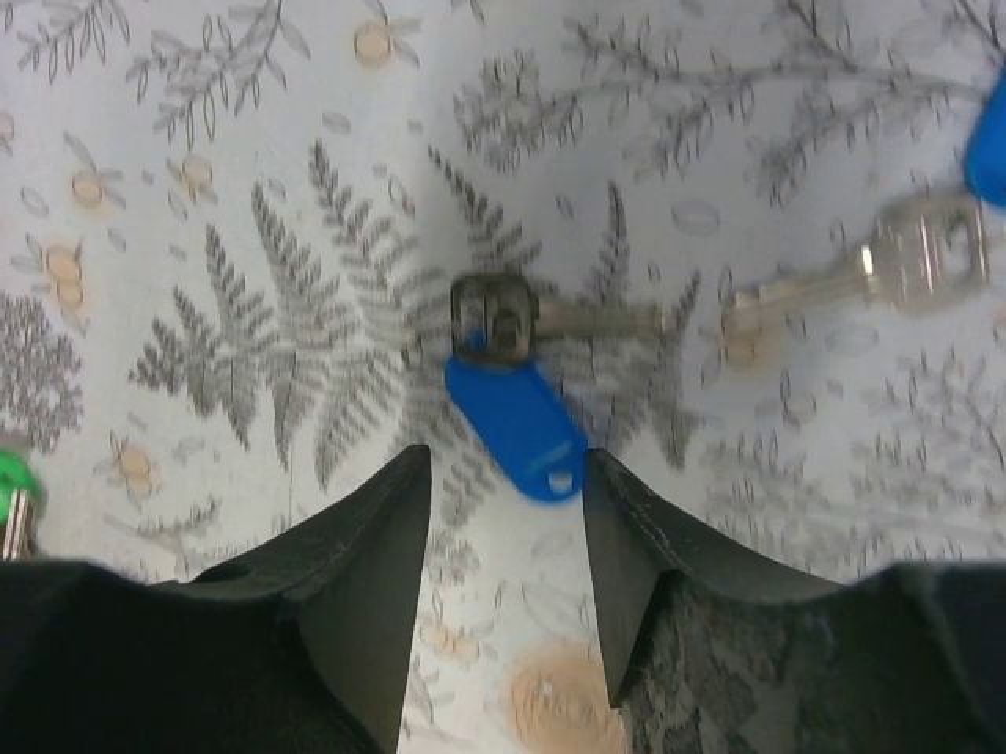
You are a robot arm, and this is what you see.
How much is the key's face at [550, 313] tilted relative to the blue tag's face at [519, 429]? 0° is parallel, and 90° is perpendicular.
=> 10 degrees
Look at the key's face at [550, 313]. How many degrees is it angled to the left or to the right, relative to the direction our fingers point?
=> 6 degrees to the left
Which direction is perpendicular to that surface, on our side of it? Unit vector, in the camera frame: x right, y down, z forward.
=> [-0.10, 0.14, -0.99]
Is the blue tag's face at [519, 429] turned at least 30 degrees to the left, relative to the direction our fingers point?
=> no
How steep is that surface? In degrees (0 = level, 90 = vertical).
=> 2 degrees
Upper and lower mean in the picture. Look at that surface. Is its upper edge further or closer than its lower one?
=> closer
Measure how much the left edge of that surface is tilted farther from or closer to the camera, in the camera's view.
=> 12 degrees farther from the camera
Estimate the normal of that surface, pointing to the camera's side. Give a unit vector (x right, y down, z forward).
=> [-0.21, 0.27, -0.94]
